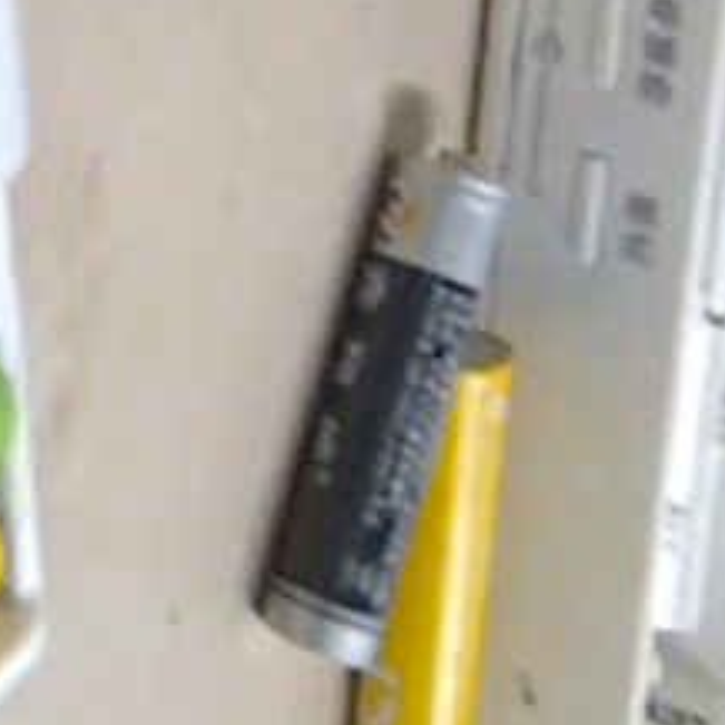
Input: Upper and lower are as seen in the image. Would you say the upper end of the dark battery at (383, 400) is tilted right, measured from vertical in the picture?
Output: Yep
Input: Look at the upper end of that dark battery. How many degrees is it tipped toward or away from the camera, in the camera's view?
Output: 0 degrees
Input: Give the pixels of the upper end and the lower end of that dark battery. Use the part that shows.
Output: (458, 155) and (306, 648)
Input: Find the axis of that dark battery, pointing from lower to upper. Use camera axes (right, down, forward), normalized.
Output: [0.32, -0.95, 0.01]
